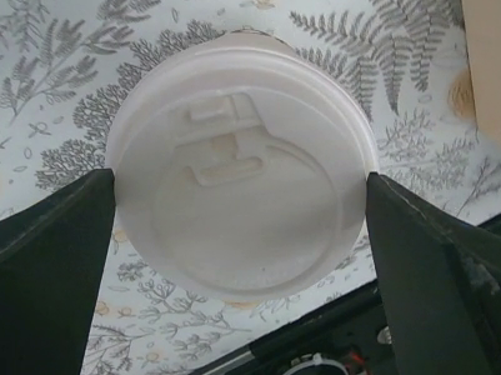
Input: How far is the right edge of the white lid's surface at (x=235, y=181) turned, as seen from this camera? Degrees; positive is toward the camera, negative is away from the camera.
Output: -1
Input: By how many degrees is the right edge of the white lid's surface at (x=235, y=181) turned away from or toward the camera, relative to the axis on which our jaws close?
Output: 2° away from the camera
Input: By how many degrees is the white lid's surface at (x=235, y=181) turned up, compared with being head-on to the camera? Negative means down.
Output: -31
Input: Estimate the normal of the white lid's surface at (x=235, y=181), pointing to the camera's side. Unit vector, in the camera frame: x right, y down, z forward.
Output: [0.05, 0.52, -0.85]
